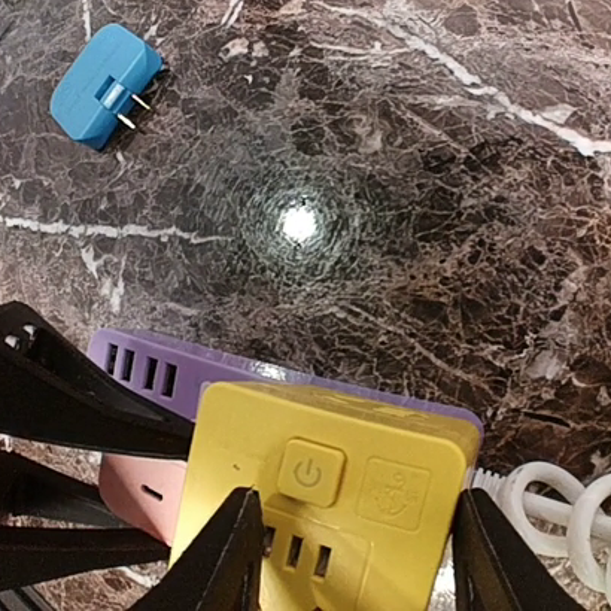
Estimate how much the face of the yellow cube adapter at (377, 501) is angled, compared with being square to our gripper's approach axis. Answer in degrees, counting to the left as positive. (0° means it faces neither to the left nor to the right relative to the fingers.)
20
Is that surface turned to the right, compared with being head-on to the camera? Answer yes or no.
no
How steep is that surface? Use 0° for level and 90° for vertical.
0°
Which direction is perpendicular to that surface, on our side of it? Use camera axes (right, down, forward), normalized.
x=-0.38, y=-0.10, z=-0.92
